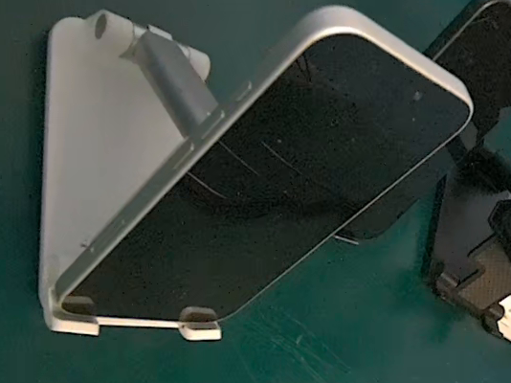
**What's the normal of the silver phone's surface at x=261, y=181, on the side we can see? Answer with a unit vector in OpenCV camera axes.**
[0.18, 0.81, -0.56]

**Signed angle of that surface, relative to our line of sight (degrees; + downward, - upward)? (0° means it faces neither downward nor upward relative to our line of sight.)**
55

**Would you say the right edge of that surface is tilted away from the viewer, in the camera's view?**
Yes.

